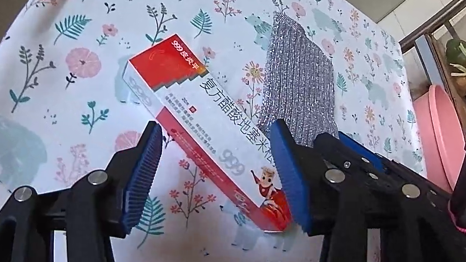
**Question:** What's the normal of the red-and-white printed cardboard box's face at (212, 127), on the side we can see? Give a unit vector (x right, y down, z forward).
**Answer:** [0.48, -0.28, -0.83]

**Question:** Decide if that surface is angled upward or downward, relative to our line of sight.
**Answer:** up

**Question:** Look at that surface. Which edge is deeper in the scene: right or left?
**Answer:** right

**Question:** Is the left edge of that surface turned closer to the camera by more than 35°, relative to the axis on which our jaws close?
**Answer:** no

